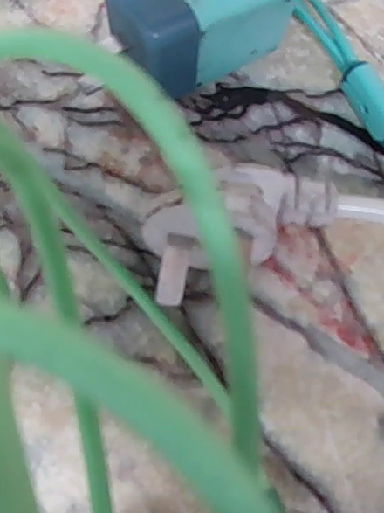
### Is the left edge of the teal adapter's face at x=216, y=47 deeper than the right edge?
no

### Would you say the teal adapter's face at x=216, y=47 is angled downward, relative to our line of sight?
yes

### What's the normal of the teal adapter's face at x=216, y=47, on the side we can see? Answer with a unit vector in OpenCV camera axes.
[0.55, 0.82, -0.14]

